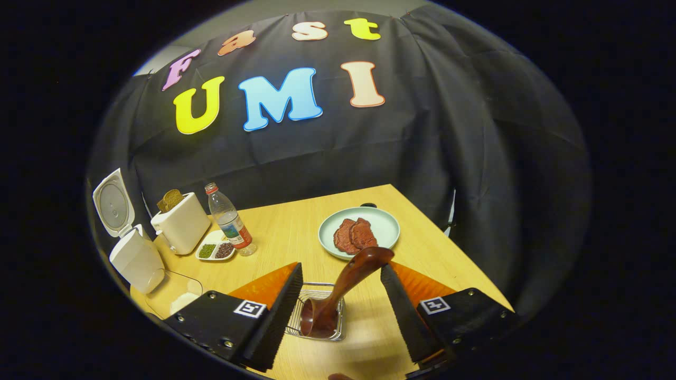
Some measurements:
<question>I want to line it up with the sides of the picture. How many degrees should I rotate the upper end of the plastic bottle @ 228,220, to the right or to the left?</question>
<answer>Turn it 31 degrees right</answer>
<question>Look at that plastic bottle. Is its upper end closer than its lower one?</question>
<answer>Yes</answer>
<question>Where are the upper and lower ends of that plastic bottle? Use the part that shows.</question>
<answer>209,183 and 251,254</answer>
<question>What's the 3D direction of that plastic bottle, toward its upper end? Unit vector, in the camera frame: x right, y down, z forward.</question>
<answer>(-0.28, -0.90, -0.32)</answer>
